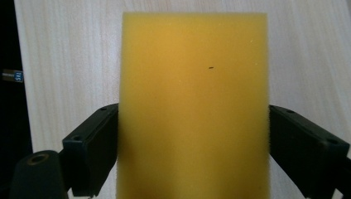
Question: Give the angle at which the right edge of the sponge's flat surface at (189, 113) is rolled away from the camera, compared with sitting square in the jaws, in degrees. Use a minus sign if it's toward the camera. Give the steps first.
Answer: Normal (right, down, forward): x=-0.02, y=-0.05, z=-1.00
Line between the fingertips: x=1.00, y=0.01, z=0.01
Result: -1

